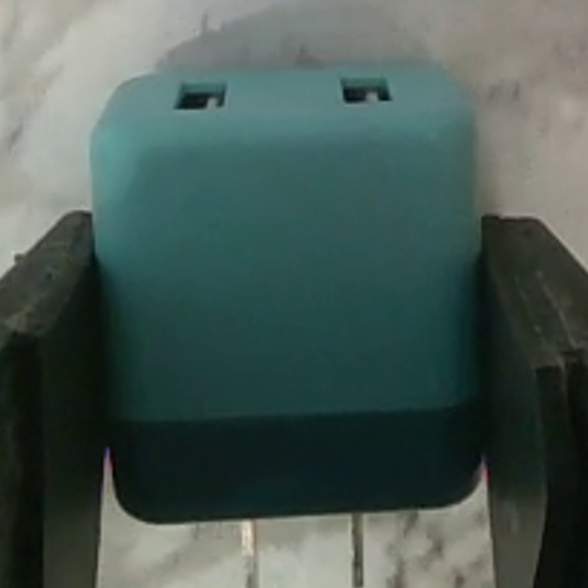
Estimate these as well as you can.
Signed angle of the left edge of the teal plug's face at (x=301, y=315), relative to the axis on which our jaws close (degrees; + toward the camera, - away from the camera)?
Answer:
5
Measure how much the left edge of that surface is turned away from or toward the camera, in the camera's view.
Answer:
3° toward
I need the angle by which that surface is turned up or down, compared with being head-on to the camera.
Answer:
16° down
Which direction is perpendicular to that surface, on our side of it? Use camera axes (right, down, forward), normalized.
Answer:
x=0.04, y=0.26, z=-0.96
